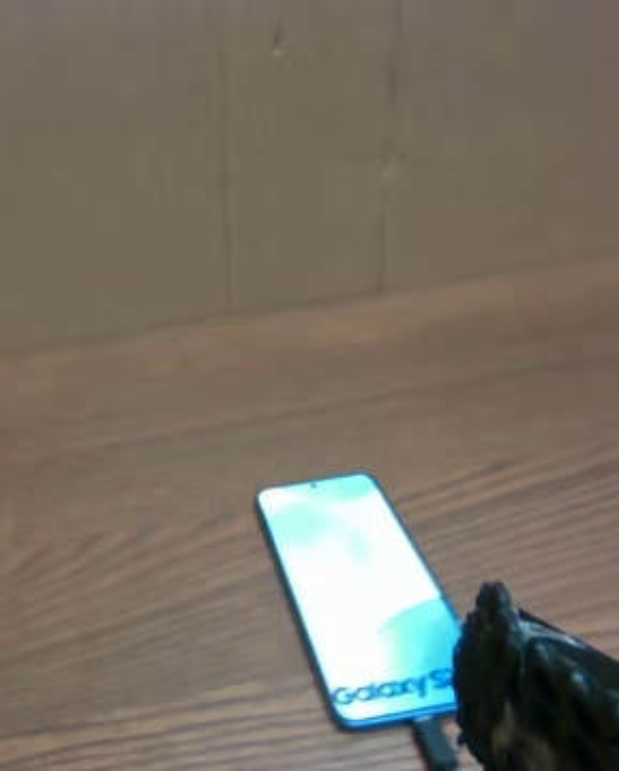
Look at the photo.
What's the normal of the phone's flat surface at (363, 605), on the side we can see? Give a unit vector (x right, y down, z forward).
x=0.00, y=-0.84, z=-0.55
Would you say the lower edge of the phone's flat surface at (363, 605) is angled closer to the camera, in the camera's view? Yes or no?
Yes
